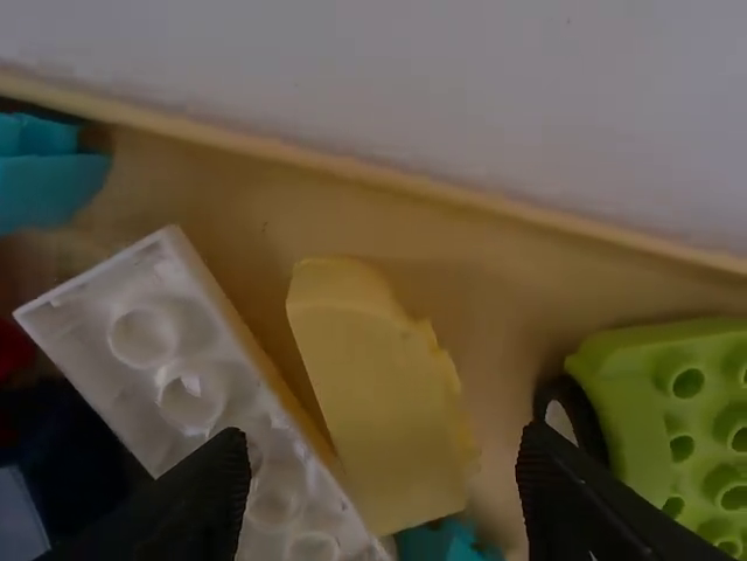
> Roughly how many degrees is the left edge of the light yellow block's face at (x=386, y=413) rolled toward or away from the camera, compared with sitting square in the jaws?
toward by 5 degrees
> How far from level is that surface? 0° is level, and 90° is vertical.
2 degrees
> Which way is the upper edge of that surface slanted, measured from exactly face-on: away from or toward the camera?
toward
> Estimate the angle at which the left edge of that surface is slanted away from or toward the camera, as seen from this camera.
toward by 7 degrees
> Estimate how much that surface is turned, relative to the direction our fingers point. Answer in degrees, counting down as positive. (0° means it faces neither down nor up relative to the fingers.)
-9
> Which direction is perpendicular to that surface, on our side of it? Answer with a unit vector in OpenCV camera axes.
[0.07, 0.28, -0.96]
